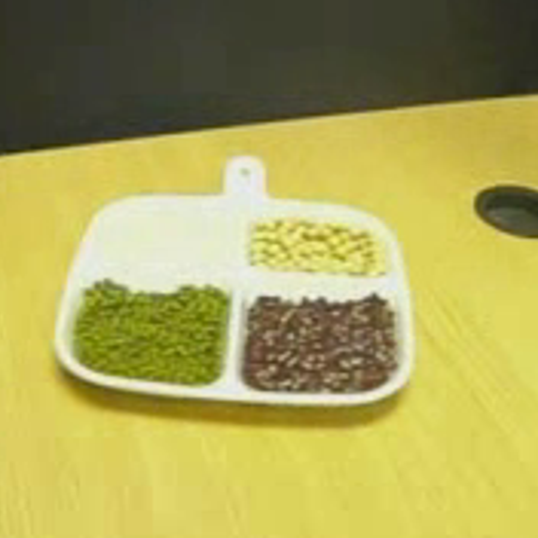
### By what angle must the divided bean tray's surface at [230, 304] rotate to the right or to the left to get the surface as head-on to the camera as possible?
Turn it 3° to the left

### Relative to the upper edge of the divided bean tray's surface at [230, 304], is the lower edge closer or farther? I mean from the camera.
Closer

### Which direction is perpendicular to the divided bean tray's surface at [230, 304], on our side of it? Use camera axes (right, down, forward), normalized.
x=0.05, y=-0.79, z=-0.61

